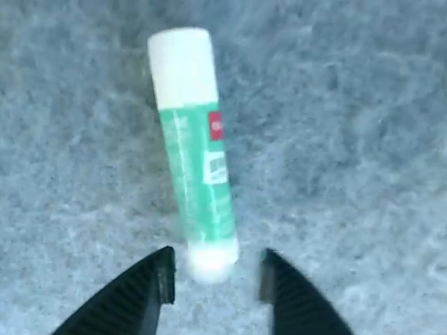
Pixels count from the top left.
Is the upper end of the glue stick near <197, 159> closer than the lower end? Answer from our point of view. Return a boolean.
True
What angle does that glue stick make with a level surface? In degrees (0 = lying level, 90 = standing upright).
1°.
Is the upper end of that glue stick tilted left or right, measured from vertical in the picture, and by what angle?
10° left.
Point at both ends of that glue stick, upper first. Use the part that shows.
<175, 28> and <218, 282>
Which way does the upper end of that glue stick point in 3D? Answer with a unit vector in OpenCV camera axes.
x=-0.13, y=-0.94, z=-0.32
